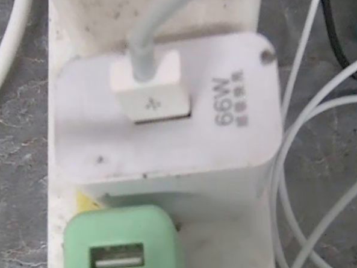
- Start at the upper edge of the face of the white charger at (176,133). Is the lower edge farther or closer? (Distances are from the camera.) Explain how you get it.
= Normal (right, down, forward): [-0.11, -0.37, -0.92]
Result: Closer
